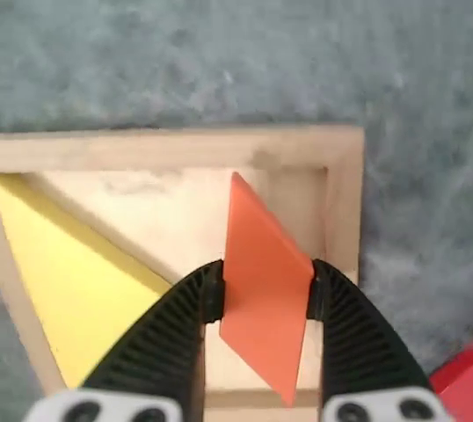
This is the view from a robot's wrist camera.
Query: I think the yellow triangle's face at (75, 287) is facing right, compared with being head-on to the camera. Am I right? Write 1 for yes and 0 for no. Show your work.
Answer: Normal (right, down, forward): (-0.15, 0.42, -0.89)
Result: 0
